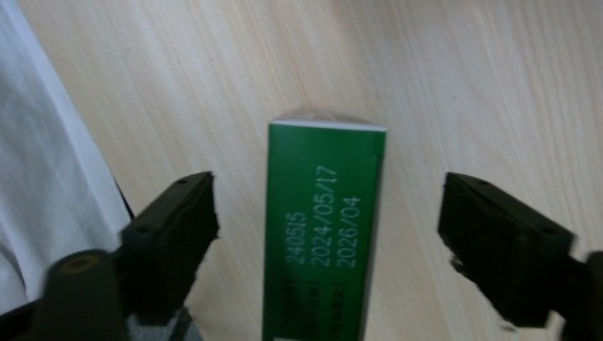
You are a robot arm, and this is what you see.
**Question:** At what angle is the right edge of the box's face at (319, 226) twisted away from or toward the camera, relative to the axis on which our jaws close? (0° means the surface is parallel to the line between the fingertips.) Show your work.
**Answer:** Normal (right, down, forward): x=-0.04, y=0.23, z=-0.97
Line between the fingertips: x=1.00, y=0.01, z=0.01
Result: toward the camera by 3 deg

